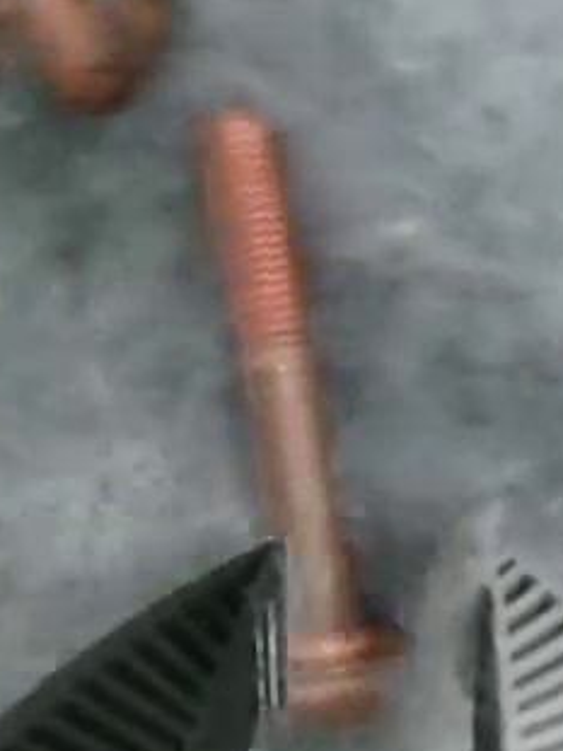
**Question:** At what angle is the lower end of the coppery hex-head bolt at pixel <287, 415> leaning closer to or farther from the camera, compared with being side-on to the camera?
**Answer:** 6° farther

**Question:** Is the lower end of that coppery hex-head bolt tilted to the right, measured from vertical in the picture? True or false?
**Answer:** true

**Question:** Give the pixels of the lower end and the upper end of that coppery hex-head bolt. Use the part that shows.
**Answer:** <348, 721> and <226, 109>

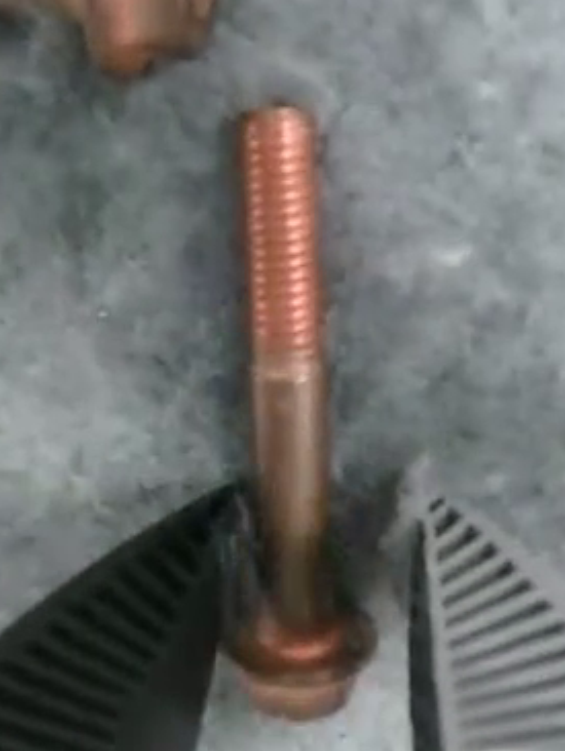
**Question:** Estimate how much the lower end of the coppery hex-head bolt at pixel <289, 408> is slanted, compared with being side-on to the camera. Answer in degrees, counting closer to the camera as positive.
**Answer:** -18

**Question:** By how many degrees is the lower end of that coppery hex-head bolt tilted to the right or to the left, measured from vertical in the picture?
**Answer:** 3° right

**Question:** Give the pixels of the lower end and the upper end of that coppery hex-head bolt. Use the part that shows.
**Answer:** <304, 719> and <276, 107>

